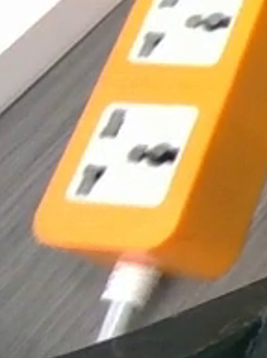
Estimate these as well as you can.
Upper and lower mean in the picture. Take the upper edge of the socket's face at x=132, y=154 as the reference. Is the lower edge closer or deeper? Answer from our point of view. Closer
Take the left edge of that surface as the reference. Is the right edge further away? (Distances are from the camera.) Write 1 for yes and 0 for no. 0
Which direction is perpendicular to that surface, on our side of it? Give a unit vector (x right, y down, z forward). x=-0.60, y=-0.37, z=-0.71
